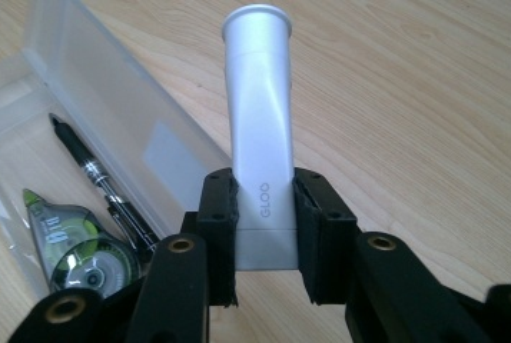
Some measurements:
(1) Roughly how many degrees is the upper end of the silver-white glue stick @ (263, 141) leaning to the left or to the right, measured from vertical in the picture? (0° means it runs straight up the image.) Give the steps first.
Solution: Ends: upper (254, 4); lower (270, 269)
Result: 4 deg left
